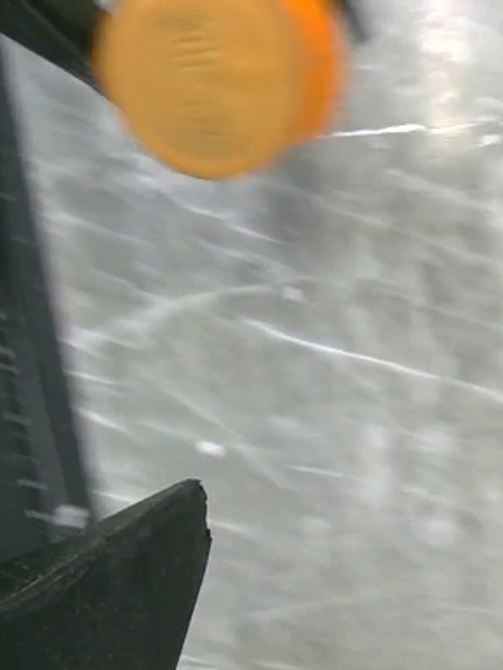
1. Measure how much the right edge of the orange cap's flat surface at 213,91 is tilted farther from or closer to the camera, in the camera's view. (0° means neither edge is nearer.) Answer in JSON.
{"direction": "closer", "degrees": 4}
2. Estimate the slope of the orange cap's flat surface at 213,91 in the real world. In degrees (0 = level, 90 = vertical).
18 deg.
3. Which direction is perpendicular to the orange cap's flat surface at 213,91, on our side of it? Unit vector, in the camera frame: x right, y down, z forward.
[-0.03, 0.40, -0.91]
